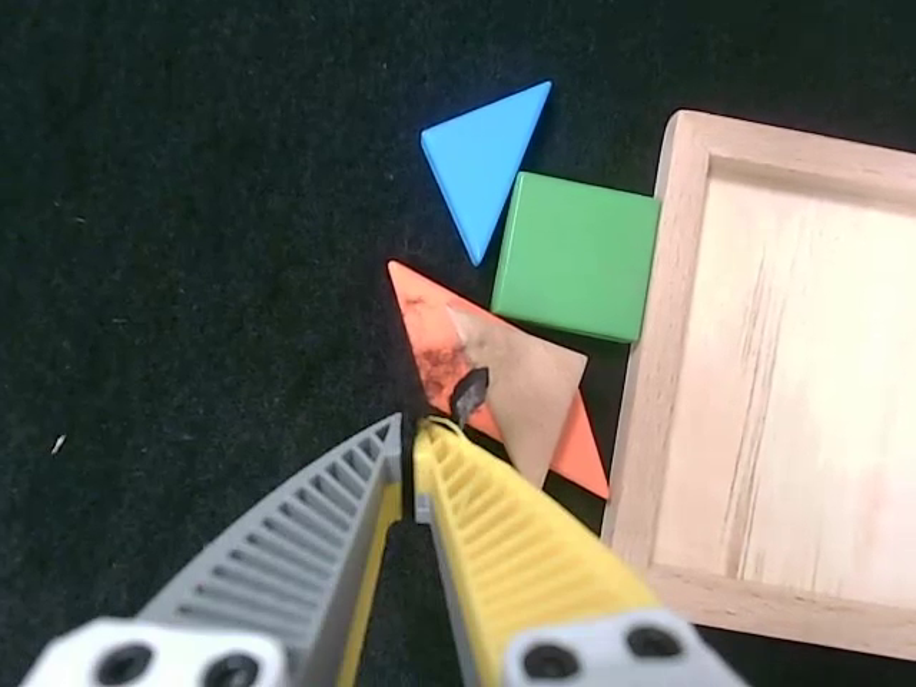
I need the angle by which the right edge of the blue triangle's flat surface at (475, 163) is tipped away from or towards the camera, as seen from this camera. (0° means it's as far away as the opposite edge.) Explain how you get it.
Normal (right, down, forward): x=0.09, y=-0.08, z=-0.99
Result: away by 7°
